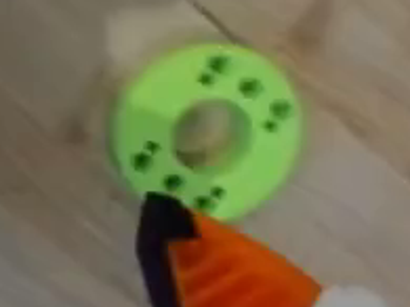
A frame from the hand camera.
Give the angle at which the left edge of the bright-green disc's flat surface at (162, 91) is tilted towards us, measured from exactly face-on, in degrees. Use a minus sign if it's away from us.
15

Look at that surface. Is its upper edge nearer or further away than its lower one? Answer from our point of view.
nearer

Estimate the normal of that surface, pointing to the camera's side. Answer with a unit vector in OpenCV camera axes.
x=0.30, y=0.22, z=-0.93

